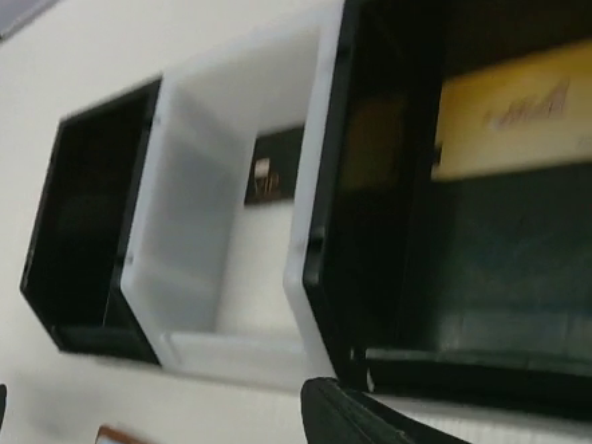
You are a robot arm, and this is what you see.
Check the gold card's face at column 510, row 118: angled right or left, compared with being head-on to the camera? Left.
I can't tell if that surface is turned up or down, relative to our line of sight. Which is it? Up.
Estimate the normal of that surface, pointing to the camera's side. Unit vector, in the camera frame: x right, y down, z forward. x=-0.54, y=-0.32, z=-0.77
